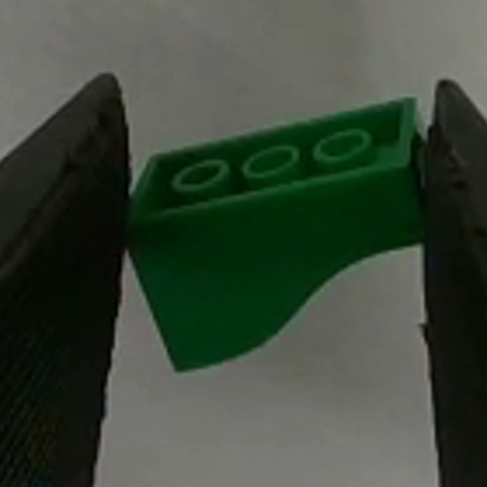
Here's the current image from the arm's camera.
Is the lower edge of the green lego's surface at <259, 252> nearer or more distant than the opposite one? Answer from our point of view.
more distant
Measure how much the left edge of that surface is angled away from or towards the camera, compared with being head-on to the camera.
5 deg away from the camera
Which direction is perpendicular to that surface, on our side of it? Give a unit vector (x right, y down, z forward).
x=-0.08, y=0.55, z=-0.83
